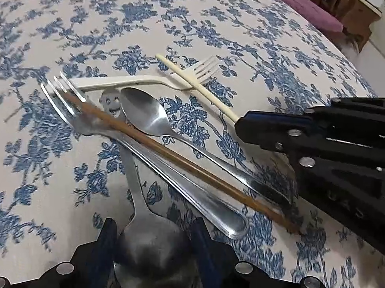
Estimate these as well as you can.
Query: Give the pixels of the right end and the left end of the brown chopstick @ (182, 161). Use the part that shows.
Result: (298, 232) and (62, 94)
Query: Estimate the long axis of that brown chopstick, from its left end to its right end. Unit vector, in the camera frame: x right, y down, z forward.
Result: x=0.87, y=0.50, z=-0.07
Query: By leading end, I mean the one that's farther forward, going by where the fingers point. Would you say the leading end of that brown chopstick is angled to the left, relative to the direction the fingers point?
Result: Yep.
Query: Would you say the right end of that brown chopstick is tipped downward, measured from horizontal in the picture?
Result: Yep.
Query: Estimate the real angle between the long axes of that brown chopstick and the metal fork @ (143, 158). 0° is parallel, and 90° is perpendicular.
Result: 5 degrees.
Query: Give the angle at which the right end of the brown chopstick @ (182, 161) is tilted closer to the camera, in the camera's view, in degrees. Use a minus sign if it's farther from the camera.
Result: 6
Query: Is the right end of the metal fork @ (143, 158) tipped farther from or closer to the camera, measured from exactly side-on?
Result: Closer to the camera.
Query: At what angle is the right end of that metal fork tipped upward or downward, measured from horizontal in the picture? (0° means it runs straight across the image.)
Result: Downward by 34 degrees.
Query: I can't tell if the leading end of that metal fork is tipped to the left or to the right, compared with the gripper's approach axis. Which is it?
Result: To the left.
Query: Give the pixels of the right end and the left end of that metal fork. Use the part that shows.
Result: (249, 229) and (38, 87)
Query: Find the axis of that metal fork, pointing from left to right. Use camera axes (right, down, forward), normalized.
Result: x=0.84, y=0.53, z=-0.15
